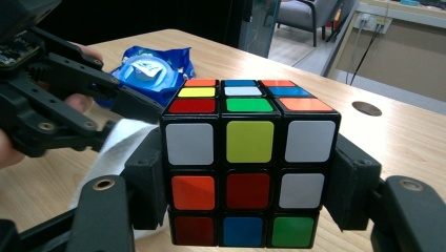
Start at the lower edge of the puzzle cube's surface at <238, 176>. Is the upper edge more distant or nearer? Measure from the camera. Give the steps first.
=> Normal (right, down, forward): [0.02, 0.36, -0.93]
Result: Nearer.
